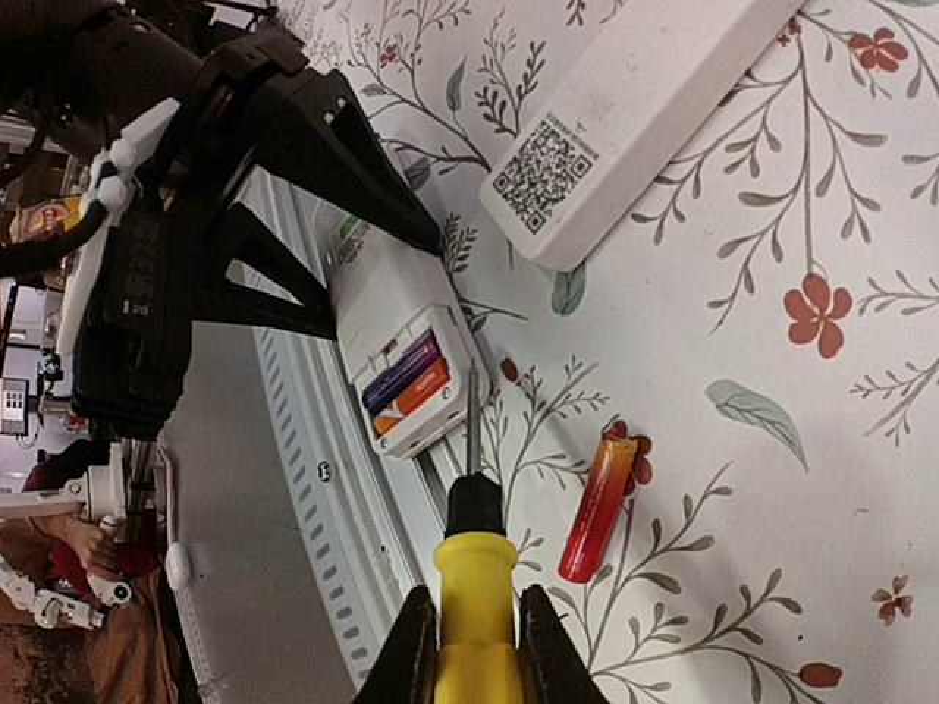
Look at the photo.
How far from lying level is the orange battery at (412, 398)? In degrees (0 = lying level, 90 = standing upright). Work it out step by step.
Ends: right (449, 366); left (375, 430)
Axis, left to right (right, down, forward): (0.65, -0.56, -0.51)
Up: (-0.70, -0.09, -0.71)
Result: 2 deg
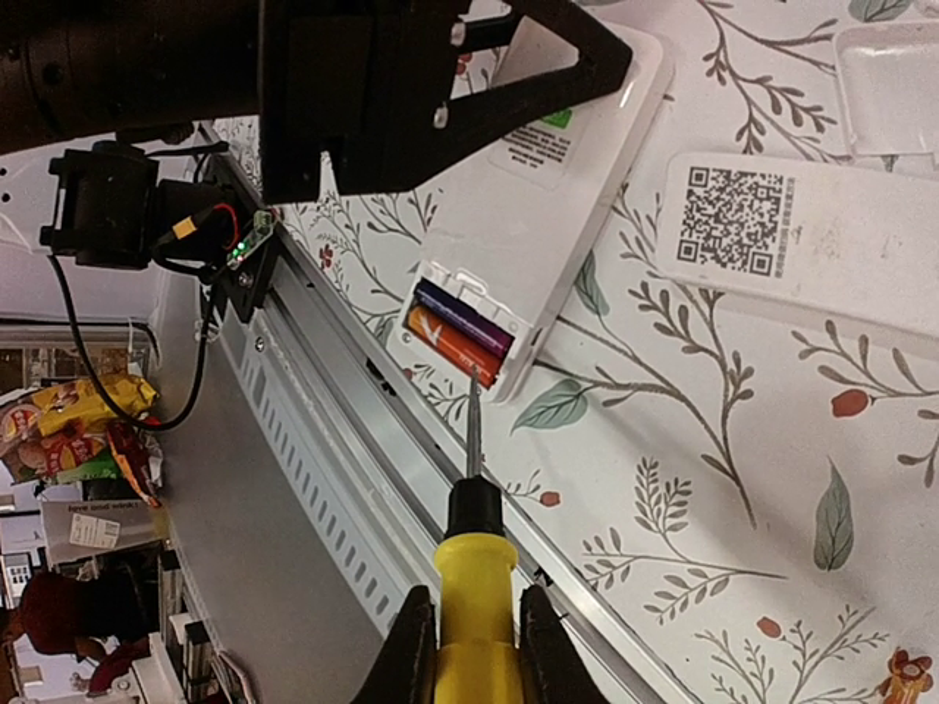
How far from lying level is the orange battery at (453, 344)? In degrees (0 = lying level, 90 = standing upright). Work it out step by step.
Ends: right (499, 374); left (408, 314)
Axis, left to right (right, down, forward): (0.73, 0.48, -0.49)
Up: (-0.67, 0.00, -0.74)
Result: 7 deg
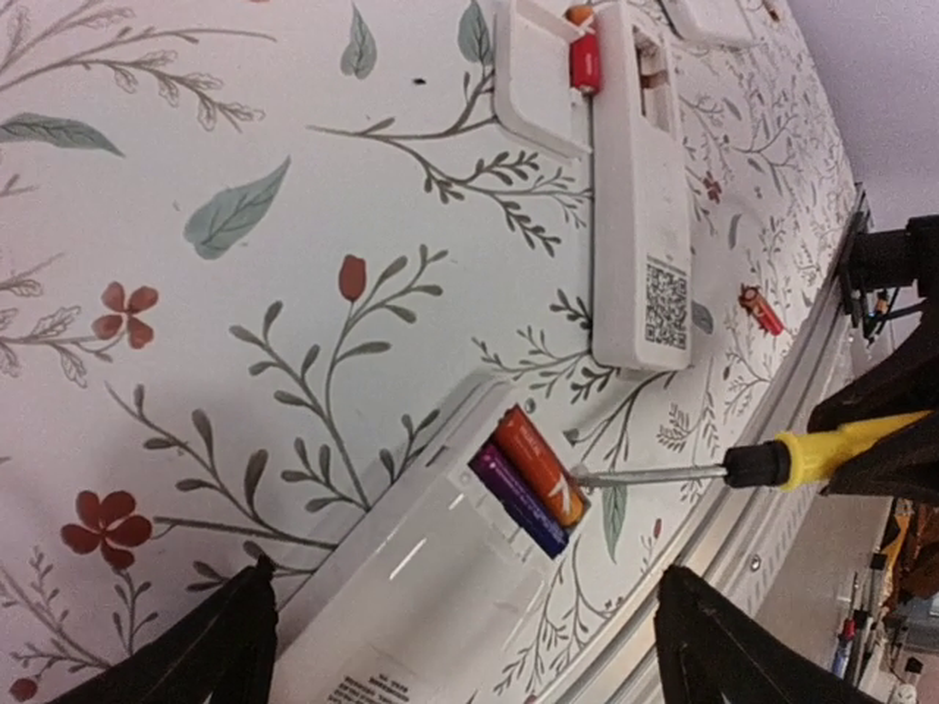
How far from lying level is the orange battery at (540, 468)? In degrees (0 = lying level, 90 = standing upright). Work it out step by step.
Ends: lower (577, 522); upper (502, 414)
Axis, upper to lower (right, down, forward): (0.53, 0.79, 0.31)
Up: (0.57, -0.04, -0.82)
Result: 1 deg
